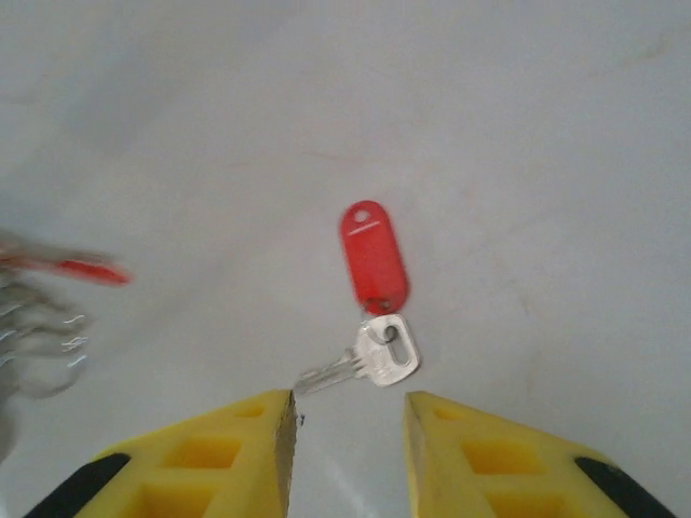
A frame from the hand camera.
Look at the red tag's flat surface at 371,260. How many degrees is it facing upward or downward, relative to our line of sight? 15 deg up
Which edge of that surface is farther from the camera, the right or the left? left
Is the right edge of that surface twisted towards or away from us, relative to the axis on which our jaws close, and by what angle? 25 deg towards
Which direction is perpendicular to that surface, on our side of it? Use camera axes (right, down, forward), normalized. x=-0.43, y=-0.25, z=-0.87
